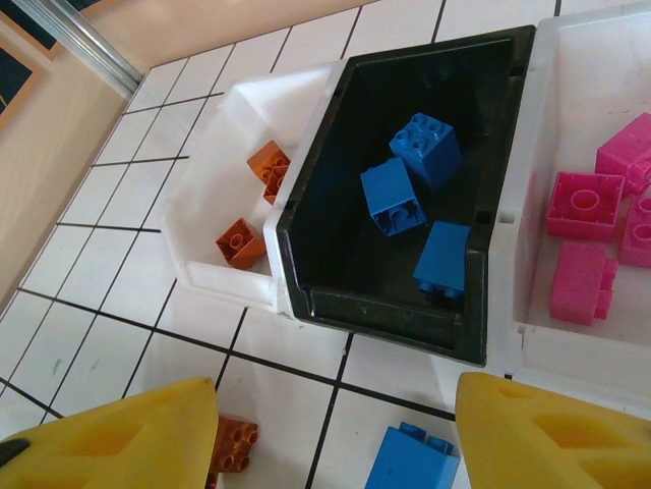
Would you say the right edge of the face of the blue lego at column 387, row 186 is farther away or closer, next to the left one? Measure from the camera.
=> Closer
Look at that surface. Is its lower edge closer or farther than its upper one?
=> Closer
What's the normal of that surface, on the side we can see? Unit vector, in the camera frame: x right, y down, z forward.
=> [-0.45, -0.45, -0.77]
